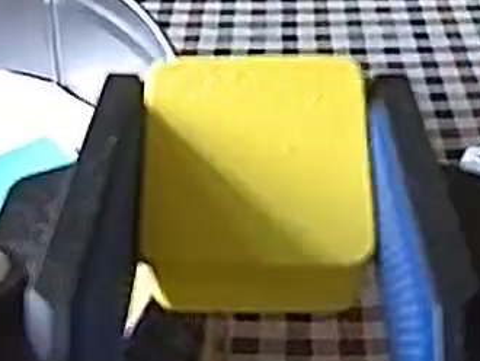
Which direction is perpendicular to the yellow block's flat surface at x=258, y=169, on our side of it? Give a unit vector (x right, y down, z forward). (-0.05, -0.33, -0.94)
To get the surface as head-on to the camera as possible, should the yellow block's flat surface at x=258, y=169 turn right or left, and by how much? turn it 2 degrees right
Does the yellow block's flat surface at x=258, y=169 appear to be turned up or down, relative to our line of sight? up
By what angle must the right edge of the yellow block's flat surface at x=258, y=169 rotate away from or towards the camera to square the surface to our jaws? turn it 3 degrees away from the camera
